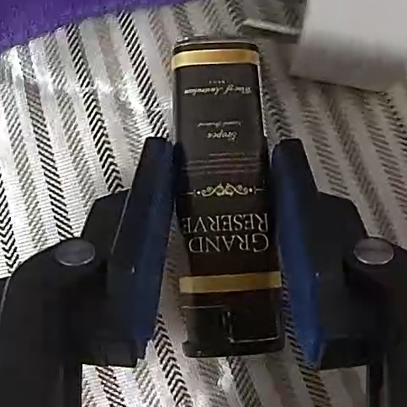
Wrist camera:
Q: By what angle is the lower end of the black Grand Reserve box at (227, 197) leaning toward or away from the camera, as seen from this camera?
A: toward the camera by 5 degrees
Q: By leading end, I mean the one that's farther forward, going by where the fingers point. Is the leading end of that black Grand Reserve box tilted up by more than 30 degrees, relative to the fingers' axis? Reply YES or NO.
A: YES
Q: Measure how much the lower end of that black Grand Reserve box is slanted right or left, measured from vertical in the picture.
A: right by 5 degrees
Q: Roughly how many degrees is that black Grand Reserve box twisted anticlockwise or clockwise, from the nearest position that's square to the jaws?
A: anticlockwise by 6 degrees
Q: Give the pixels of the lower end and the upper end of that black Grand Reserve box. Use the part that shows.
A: (241, 356) and (214, 37)
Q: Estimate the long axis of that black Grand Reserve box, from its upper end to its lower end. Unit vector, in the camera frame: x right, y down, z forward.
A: [0.07, 0.99, -0.08]
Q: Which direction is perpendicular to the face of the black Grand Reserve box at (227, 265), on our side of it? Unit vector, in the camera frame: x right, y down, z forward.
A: [-0.02, -0.02, -1.00]
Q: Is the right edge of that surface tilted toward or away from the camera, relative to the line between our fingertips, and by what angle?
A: 0 degrees
